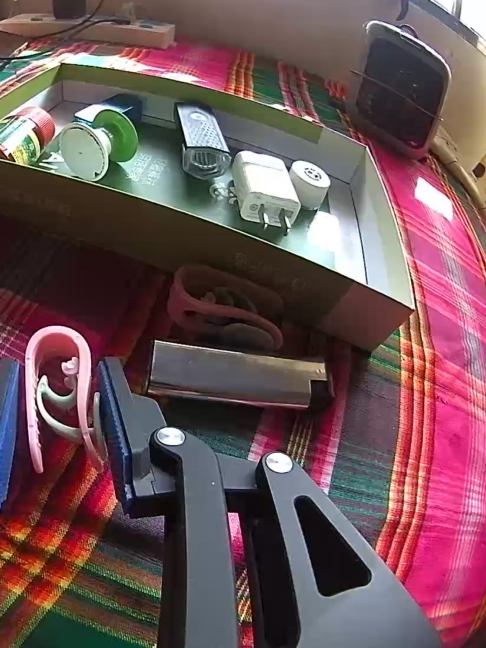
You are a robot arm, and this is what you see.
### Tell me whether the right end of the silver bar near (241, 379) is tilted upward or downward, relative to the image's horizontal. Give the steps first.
Ends: right (332, 390); left (149, 363)
Result: Downward

